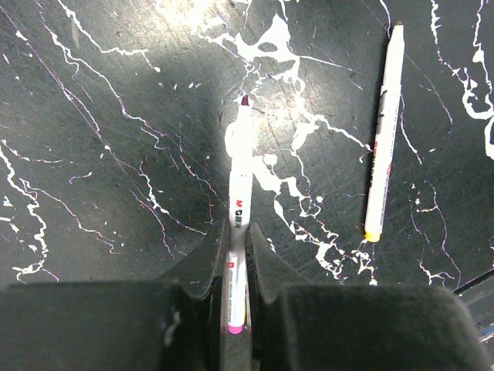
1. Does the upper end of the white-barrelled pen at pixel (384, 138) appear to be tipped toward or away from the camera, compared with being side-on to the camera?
toward
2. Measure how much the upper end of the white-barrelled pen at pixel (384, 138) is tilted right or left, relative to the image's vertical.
7 degrees right
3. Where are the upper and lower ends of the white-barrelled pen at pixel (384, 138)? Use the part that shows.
(399, 22) and (371, 241)
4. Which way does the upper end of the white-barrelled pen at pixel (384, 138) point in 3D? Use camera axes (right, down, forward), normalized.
[-0.04, -0.93, -0.37]
